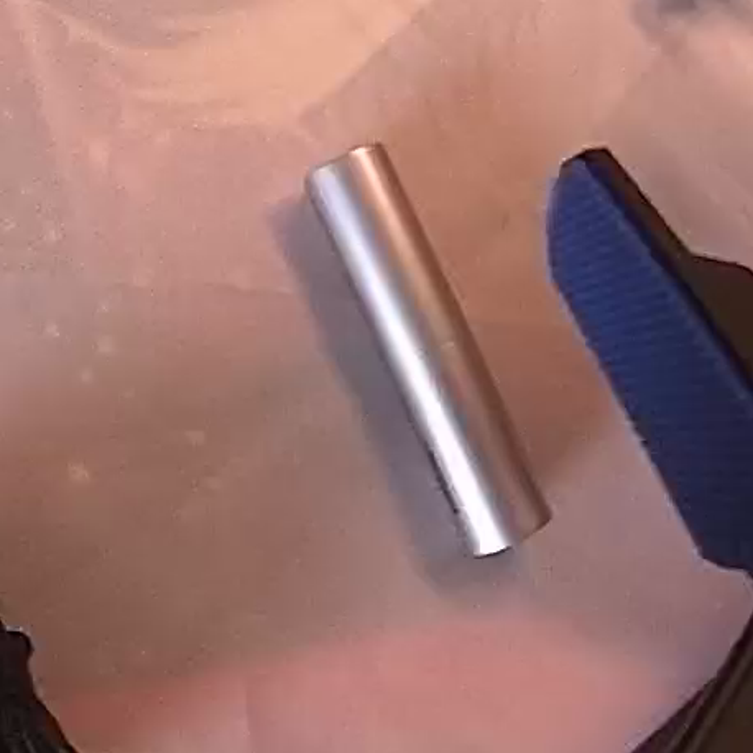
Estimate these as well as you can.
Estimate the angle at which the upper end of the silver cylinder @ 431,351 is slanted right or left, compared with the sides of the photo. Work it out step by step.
Ends: upper 343,154; lower 515,546
Result: 24° left
